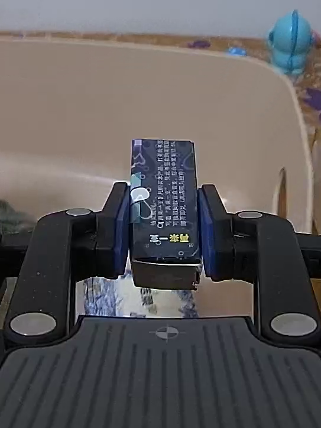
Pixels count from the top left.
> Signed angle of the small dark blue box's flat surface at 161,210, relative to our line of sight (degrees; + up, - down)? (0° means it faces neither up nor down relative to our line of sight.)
31
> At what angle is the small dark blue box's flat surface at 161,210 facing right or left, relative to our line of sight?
1° right
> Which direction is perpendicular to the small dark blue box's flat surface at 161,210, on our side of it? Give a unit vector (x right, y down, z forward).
x=0.02, y=-0.52, z=-0.86
